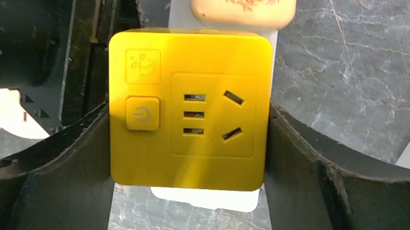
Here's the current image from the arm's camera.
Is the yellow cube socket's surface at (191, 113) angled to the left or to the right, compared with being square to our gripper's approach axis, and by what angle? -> Left by 2 degrees.
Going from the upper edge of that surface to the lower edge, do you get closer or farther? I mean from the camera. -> Farther.
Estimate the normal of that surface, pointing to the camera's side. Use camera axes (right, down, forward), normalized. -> [0.01, 0.30, -0.96]
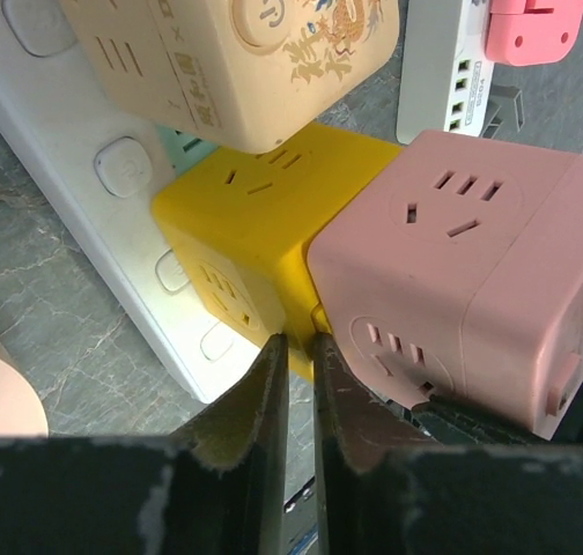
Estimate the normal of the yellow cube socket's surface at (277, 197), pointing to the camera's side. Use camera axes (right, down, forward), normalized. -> [-0.28, -0.61, -0.74]
